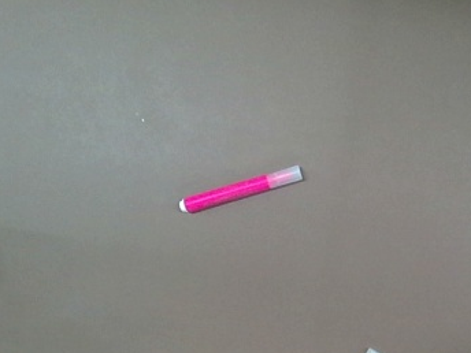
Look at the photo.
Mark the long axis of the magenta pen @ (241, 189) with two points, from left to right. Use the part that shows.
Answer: (179, 208) and (301, 172)
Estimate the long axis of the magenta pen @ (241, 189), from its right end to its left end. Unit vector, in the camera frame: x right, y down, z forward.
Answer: (-0.94, 0.29, 0.15)
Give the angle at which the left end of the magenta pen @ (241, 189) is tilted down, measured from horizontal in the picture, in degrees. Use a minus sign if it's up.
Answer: 16
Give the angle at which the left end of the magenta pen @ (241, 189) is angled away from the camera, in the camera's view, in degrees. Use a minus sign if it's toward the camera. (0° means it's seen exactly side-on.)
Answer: 8
